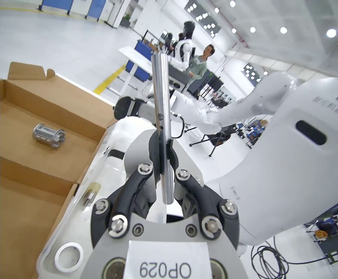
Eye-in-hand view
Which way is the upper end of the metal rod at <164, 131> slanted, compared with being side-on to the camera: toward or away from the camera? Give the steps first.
Ends: upper <159, 53>; lower <168, 204>
Axis, lower to upper (right, down, forward): x=-0.05, y=-0.98, z=-0.21
Result: Toward.
